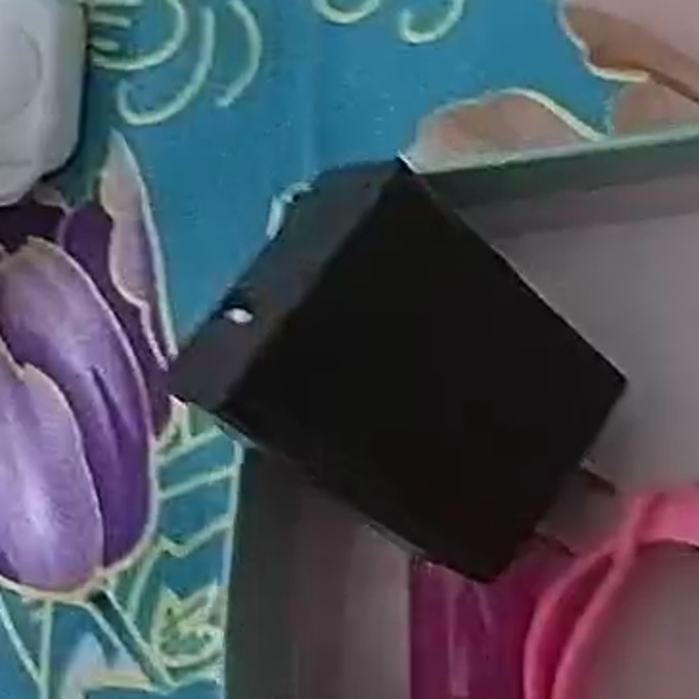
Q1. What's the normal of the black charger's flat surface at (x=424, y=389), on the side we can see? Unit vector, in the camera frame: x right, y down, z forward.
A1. [0.39, 0.15, -0.91]

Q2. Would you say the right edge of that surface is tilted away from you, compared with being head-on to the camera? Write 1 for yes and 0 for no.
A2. 1

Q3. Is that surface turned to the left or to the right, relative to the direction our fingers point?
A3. right

